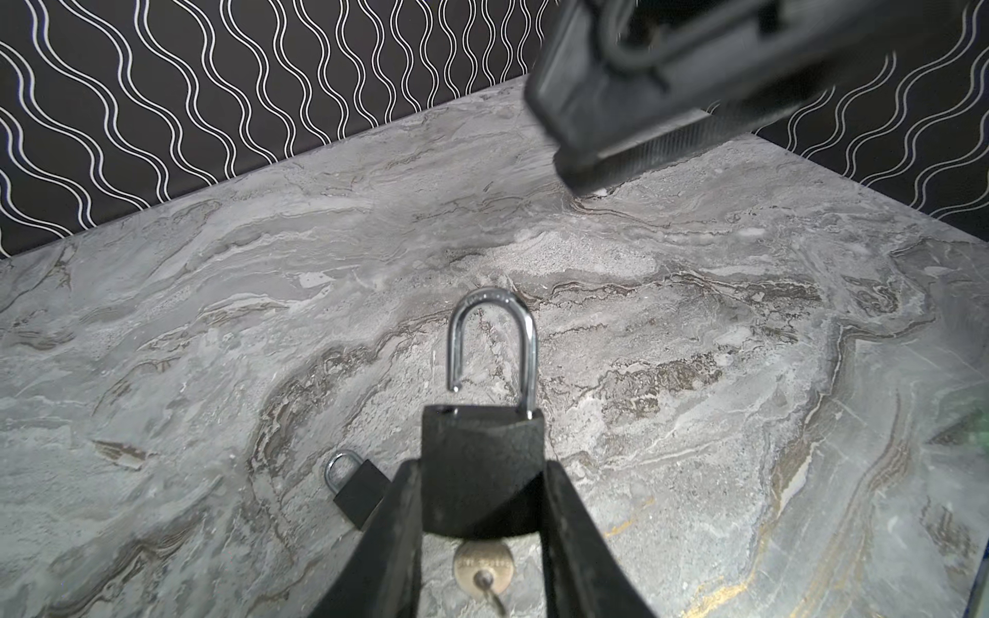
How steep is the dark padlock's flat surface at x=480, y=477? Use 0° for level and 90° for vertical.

38°

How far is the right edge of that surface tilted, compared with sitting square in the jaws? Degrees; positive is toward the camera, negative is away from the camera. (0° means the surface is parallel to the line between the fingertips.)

1

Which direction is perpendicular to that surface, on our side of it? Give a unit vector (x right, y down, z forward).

x=0.02, y=0.06, z=-1.00

